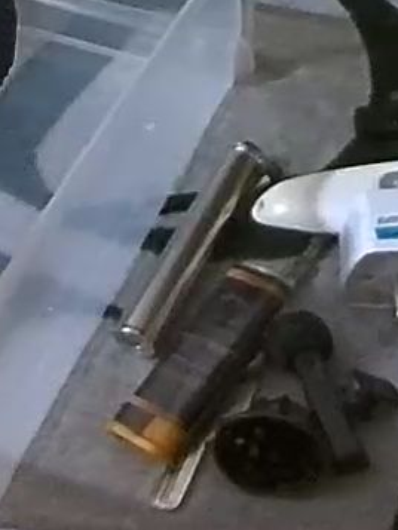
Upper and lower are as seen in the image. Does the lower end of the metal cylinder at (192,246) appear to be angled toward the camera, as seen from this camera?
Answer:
yes
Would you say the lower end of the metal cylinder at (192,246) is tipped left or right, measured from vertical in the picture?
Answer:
left
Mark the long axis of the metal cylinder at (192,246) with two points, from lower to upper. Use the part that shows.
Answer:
(129,345) and (255,144)
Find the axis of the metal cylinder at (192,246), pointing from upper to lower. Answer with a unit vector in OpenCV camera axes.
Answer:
x=-0.44, y=0.75, z=-0.49
